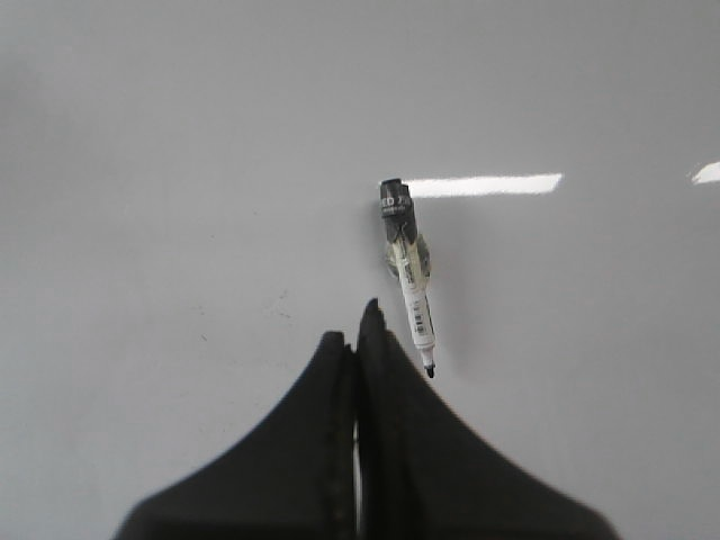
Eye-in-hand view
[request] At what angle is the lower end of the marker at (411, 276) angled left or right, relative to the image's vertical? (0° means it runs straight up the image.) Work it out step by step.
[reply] Ends: lower (432, 377); upper (391, 179)
Result: right by 12°
